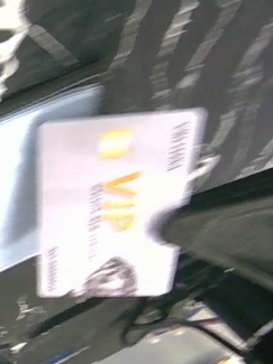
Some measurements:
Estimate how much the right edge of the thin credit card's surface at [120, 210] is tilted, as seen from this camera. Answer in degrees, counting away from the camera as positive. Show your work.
Normal (right, down, forward): [0.18, 0.54, -0.82]
Result: 11

